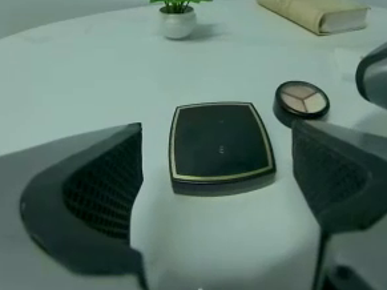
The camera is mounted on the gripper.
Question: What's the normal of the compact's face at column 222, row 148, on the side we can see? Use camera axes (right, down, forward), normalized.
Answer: [-0.08, -0.55, -0.83]

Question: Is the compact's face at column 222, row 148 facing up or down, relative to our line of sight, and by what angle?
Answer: Up by 32 degrees.

